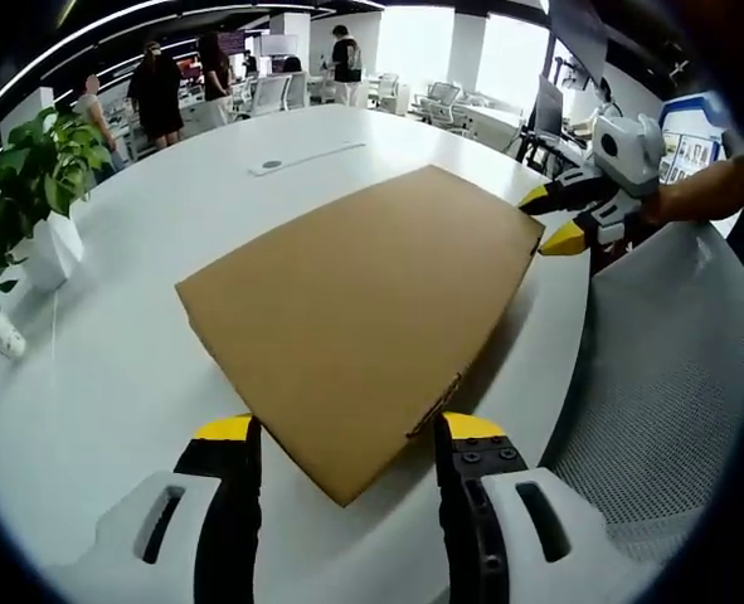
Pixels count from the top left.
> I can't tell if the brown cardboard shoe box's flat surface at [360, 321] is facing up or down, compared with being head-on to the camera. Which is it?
up
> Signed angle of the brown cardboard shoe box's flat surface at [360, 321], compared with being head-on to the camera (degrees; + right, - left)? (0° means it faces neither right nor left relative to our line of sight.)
6
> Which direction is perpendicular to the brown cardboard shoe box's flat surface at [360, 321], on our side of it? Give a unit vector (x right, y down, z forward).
x=0.13, y=-0.61, z=-0.78
